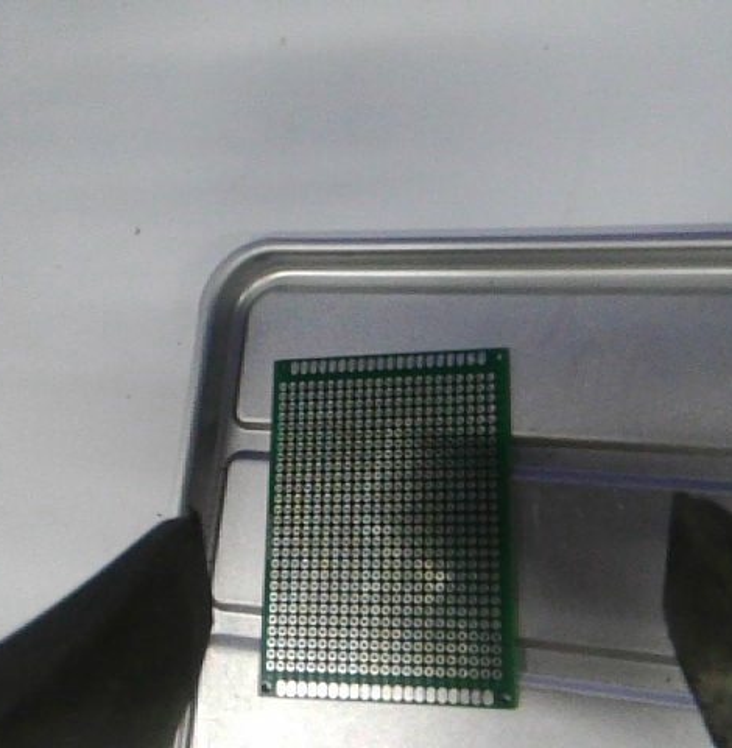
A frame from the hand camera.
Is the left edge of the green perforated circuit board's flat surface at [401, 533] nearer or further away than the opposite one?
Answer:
further away
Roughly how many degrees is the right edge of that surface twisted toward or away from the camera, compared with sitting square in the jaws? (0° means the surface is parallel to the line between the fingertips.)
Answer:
12° toward
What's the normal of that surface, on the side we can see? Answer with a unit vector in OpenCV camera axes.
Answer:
x=-0.31, y=-0.21, z=-0.93
